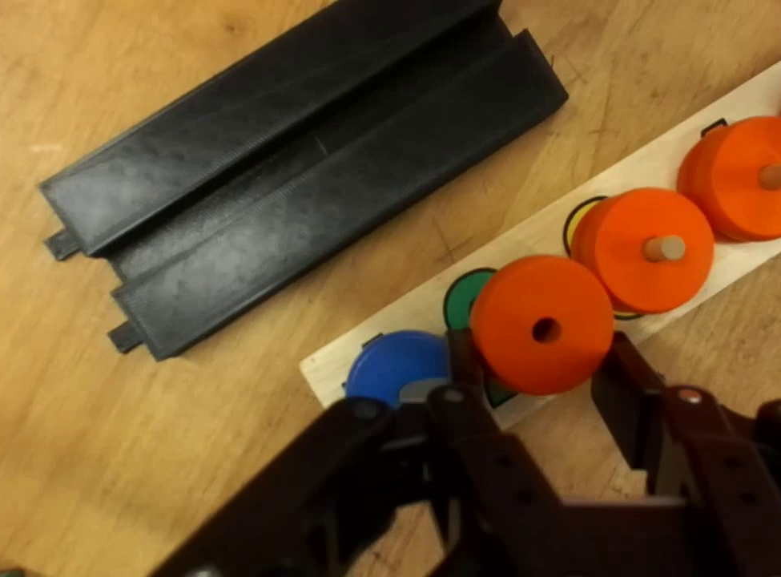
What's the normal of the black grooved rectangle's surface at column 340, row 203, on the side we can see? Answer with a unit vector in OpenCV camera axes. (0.01, 0.00, -1.00)
